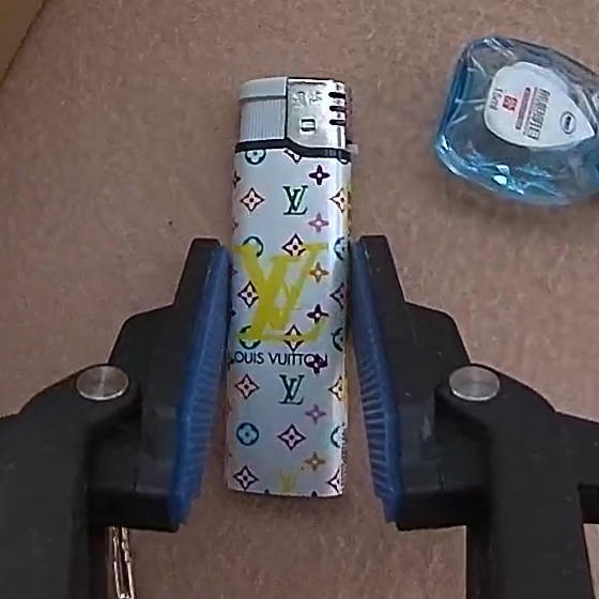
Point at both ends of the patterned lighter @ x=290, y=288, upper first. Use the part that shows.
x=292, y=77 and x=288, y=496
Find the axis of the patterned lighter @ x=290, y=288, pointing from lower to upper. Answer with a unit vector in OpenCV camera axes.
x=0.01, y=-1.00, z=0.00
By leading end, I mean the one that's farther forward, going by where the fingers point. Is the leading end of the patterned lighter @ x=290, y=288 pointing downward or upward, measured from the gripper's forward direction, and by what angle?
57° upward
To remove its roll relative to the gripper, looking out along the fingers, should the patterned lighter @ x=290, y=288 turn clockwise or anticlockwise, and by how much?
turn it 1° anticlockwise
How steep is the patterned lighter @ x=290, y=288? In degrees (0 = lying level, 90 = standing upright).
2°
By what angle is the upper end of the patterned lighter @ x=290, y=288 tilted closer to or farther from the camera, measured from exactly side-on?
1° farther from the camera
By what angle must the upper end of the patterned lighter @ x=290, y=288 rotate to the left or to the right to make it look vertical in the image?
turn it 1° to the left
